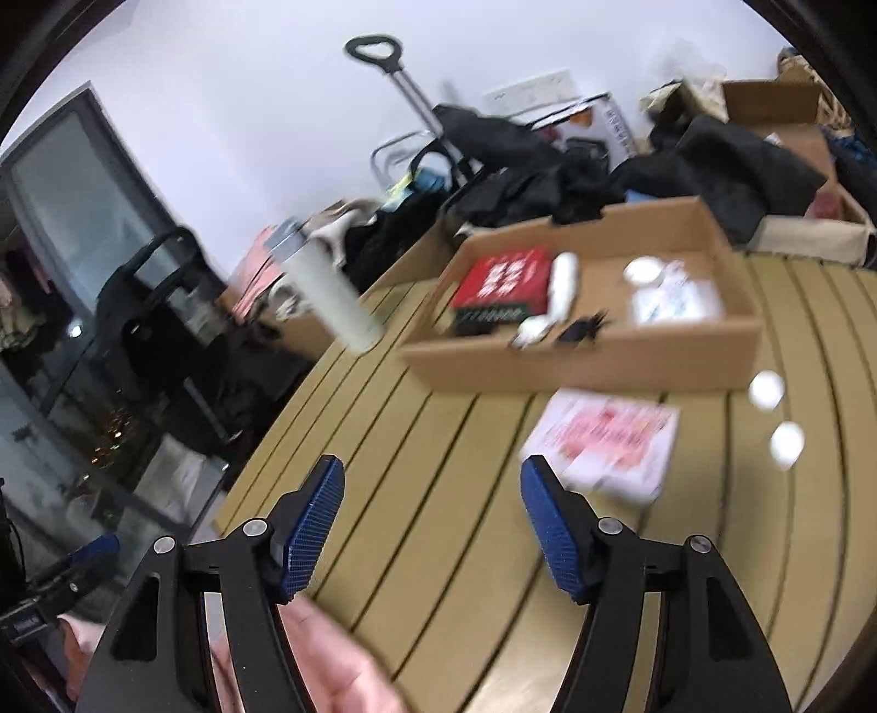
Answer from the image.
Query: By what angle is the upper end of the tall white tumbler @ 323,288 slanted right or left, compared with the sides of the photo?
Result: Left by 38°
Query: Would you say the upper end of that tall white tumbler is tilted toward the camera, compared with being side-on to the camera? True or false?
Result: True
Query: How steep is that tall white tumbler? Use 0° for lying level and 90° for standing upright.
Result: 89°
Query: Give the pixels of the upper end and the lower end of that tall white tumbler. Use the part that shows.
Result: 276,228 and 371,348
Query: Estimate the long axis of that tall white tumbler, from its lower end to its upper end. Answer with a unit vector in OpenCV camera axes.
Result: x=-0.46, y=-0.67, z=-0.58
